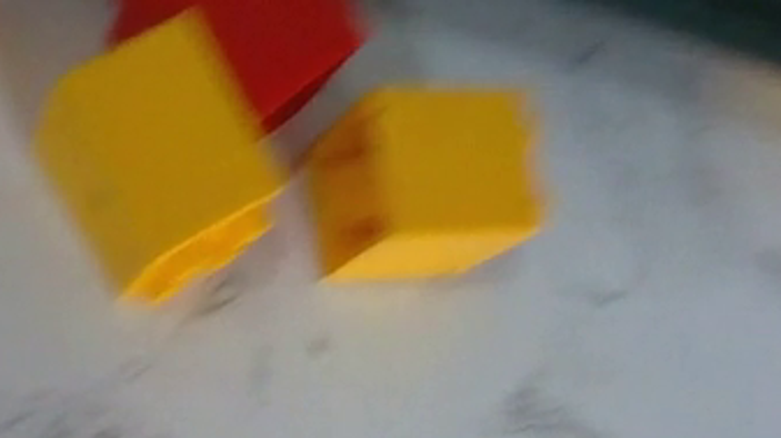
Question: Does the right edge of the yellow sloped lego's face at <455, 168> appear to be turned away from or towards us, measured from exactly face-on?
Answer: Away

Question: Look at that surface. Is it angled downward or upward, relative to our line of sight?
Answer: Up

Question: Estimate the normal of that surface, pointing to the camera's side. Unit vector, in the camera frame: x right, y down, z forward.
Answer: x=0.51, y=-0.33, z=-0.79

